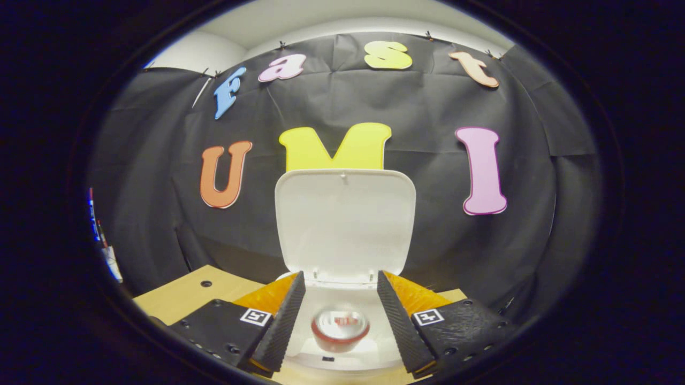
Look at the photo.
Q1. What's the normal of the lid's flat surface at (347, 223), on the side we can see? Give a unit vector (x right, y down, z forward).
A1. x=-0.11, y=0.17, z=-0.98

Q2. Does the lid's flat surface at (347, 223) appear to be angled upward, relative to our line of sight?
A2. nope

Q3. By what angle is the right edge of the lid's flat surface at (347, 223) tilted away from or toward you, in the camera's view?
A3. 5° toward

